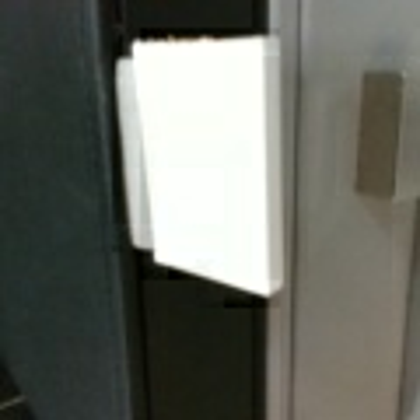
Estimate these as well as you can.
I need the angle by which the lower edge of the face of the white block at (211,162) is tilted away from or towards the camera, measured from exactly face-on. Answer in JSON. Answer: {"direction": "away", "degrees": 14}
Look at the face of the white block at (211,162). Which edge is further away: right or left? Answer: left
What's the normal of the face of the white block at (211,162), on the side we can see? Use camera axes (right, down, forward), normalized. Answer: [-0.67, 0.24, -0.71]
